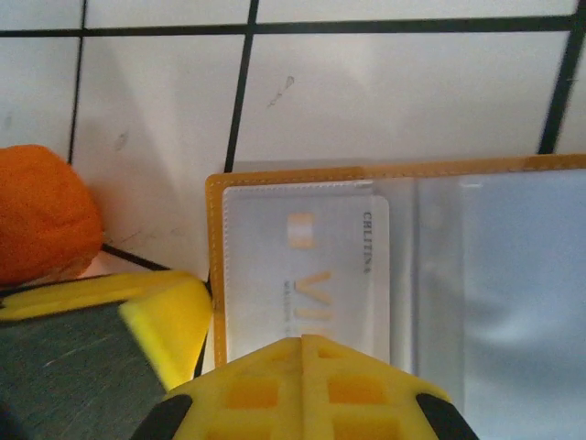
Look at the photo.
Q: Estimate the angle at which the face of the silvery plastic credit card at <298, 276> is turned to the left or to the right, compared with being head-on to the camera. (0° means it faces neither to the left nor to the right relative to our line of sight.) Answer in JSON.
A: {"direction": "left", "degrees": 26}
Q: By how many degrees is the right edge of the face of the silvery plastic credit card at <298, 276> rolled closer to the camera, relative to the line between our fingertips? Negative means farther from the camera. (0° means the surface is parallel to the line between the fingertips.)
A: 26
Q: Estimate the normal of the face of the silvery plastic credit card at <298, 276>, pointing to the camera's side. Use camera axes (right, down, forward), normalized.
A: (-0.44, -0.02, -0.90)
